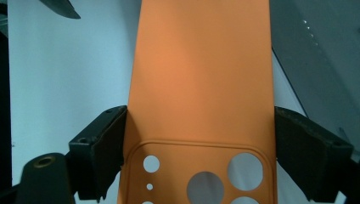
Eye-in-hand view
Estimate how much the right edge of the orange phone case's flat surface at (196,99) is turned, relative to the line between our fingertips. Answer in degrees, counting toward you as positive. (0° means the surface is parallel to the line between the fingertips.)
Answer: 3
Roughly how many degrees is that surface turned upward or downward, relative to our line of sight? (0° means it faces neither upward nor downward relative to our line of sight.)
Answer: 14° upward
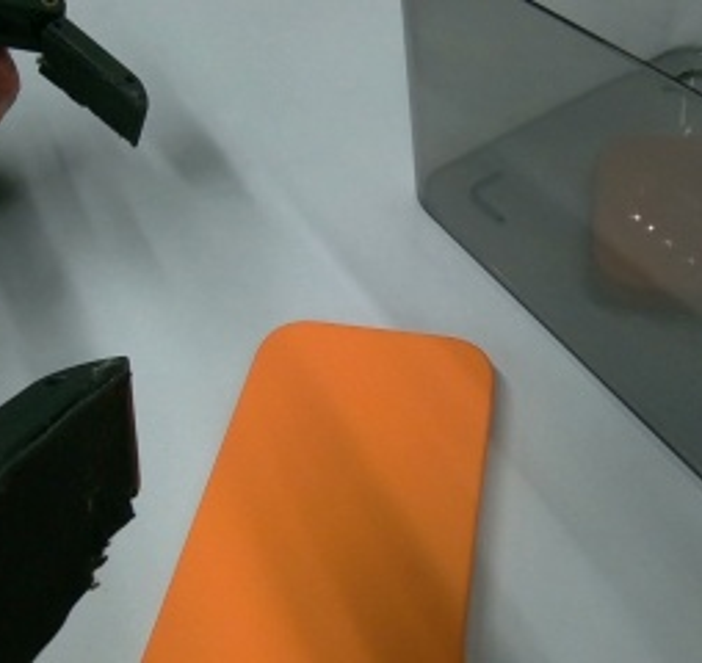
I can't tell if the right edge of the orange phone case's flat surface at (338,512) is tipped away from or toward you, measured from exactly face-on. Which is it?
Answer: Toward me
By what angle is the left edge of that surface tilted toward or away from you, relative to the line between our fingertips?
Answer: 7° away from me
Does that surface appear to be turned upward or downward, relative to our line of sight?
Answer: Upward
